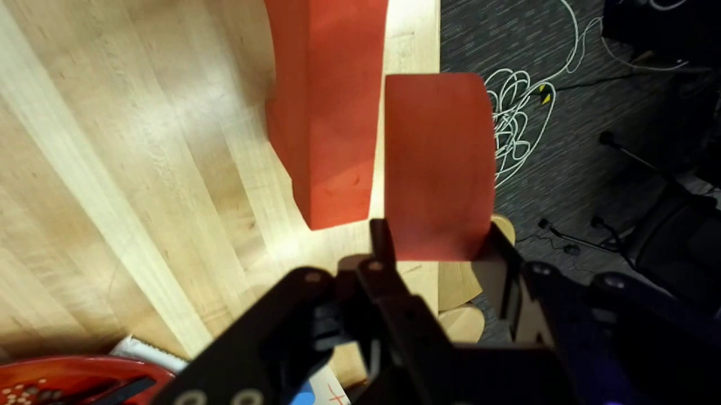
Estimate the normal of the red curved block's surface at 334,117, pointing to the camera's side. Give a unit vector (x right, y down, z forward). [0.39, 0.56, -0.73]
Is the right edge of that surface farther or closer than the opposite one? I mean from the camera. Farther.
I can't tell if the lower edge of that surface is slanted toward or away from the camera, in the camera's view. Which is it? Away from the camera.
